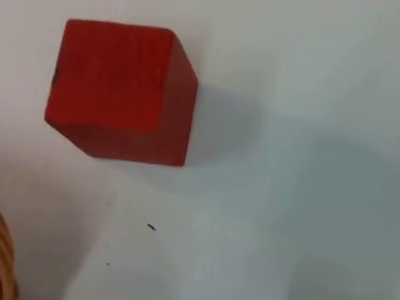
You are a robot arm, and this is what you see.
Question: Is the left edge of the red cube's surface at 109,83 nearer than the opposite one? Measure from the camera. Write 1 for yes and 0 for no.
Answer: 0

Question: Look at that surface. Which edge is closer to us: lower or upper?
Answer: Lower.

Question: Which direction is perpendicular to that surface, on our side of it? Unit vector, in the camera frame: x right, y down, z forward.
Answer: [-0.20, -0.35, -0.92]

